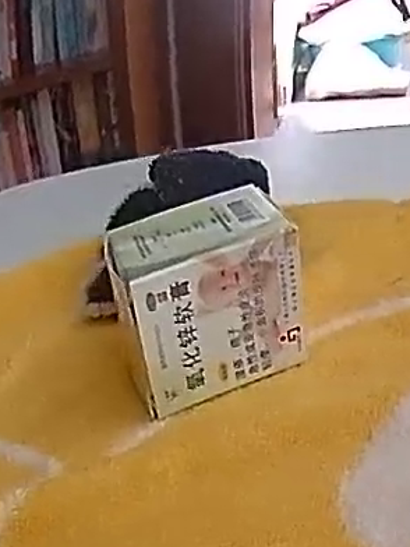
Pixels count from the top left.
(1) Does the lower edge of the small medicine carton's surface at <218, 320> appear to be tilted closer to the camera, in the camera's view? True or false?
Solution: false
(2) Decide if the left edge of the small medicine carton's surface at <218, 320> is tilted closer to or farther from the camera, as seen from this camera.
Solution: closer to the camera
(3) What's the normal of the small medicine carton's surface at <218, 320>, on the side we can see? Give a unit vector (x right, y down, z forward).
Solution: (0.26, 0.33, -0.91)
